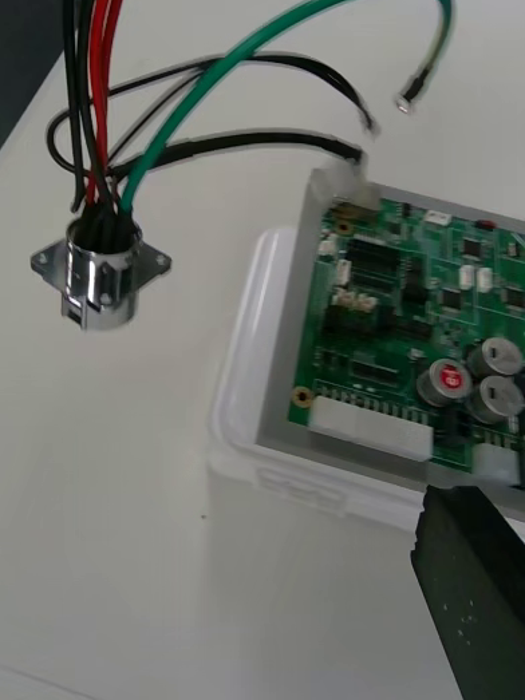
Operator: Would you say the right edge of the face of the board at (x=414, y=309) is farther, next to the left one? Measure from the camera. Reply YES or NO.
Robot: YES
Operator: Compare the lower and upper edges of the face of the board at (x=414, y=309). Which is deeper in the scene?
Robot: Upper.
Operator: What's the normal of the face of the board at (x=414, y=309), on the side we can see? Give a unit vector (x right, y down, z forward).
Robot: (0.18, -0.36, -0.91)
